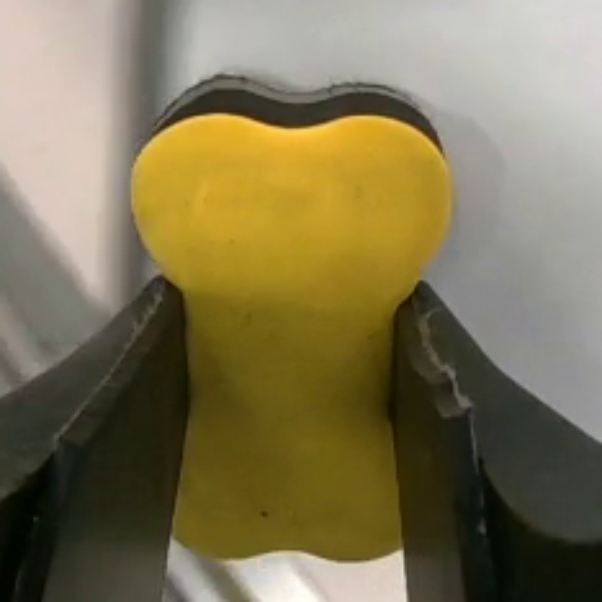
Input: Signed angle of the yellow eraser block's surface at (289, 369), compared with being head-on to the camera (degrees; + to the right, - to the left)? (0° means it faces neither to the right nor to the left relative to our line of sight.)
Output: -3
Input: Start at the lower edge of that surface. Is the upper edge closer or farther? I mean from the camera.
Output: closer
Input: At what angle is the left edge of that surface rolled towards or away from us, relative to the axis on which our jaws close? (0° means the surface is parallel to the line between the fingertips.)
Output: 0 deg
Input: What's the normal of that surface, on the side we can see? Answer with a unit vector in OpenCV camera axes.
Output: [-0.03, 0.54, -0.84]
